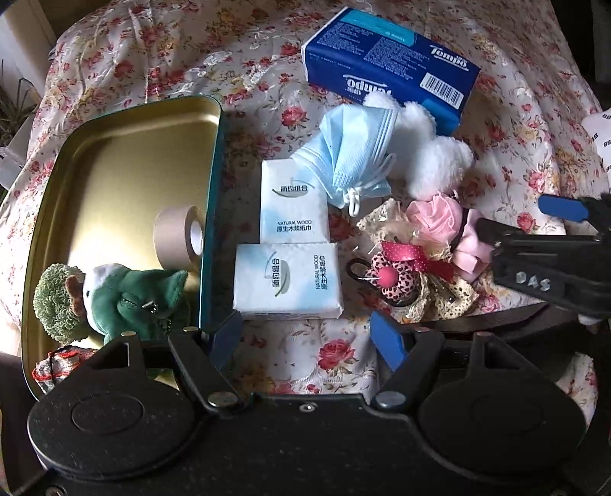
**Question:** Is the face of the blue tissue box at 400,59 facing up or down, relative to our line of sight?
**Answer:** Up

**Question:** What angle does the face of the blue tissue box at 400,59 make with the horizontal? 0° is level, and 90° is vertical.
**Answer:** 8 degrees

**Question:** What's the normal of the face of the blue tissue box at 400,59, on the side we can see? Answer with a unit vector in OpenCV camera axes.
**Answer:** [-0.07, -0.14, -0.99]

